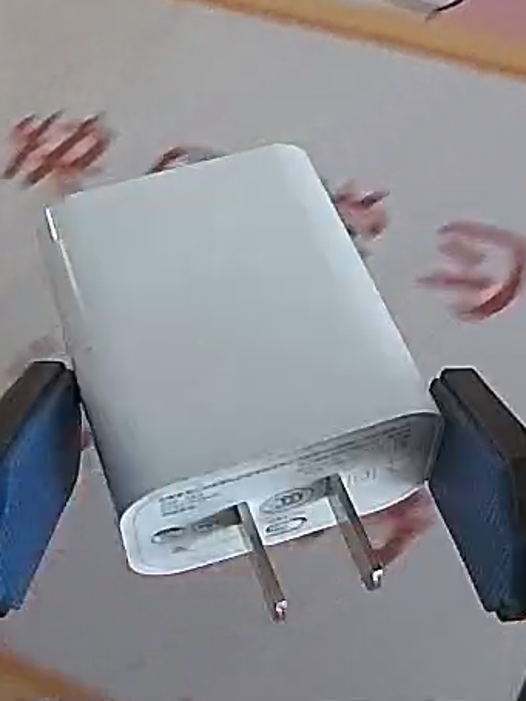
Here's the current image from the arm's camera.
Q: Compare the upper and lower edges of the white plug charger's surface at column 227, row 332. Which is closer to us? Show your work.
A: Normal (right, down, forward): [-0.04, -0.56, -0.83]
Result: the lower edge
